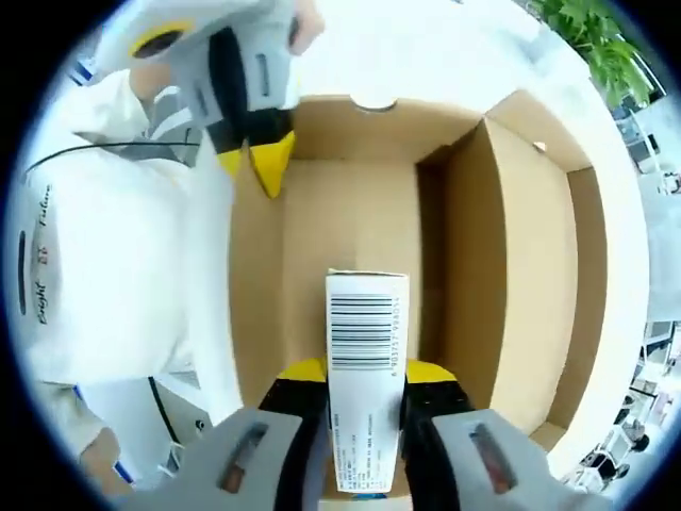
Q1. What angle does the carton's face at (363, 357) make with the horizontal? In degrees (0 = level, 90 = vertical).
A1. 1°.

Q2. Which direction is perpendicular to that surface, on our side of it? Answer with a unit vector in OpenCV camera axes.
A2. [-0.07, -0.07, -1.00]

